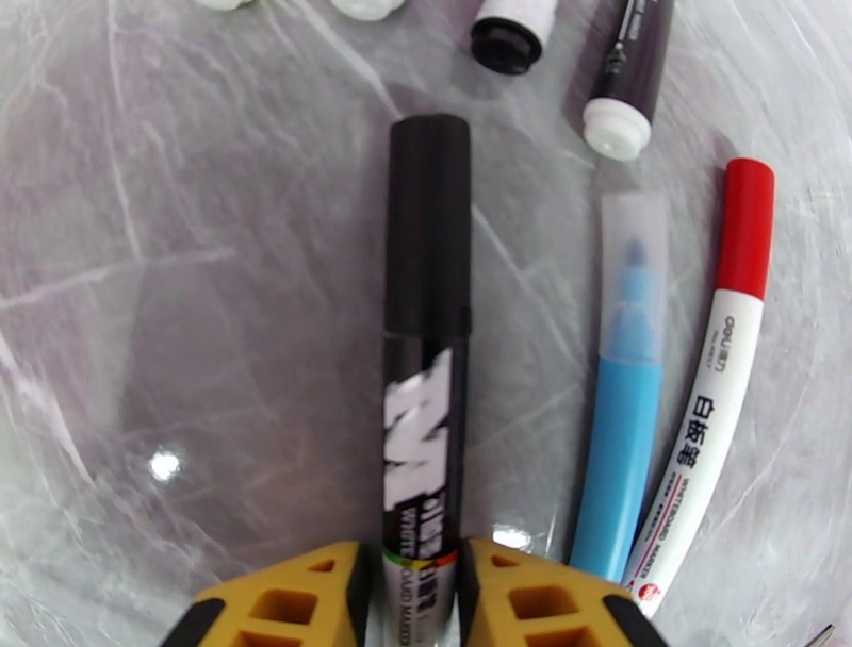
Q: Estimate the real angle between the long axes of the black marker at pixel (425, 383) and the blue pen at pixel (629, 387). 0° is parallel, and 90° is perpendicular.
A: 0 deg.
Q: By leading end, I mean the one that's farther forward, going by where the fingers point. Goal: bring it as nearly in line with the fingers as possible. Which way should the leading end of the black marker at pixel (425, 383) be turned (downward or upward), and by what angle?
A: Turn it downward by 69 deg.
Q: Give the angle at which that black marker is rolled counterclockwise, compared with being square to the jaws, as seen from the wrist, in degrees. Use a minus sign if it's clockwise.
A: -1
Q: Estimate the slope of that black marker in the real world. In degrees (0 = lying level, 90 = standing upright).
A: 1 deg.
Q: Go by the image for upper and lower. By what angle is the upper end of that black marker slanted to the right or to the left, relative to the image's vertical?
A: To the right by 2 deg.
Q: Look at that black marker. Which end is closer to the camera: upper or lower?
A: The upper end.
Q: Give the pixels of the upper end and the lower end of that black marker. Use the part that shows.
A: (432, 114) and (415, 646)
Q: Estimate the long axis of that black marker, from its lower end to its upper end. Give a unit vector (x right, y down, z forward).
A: (0.03, -1.00, -0.08)
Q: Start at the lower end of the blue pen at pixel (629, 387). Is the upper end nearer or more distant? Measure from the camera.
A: Nearer.
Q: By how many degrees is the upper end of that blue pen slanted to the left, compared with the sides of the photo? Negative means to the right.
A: -6
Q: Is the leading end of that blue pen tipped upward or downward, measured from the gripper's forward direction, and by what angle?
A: Upward by 69 deg.
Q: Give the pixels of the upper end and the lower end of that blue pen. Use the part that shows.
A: (634, 192) and (593, 578)
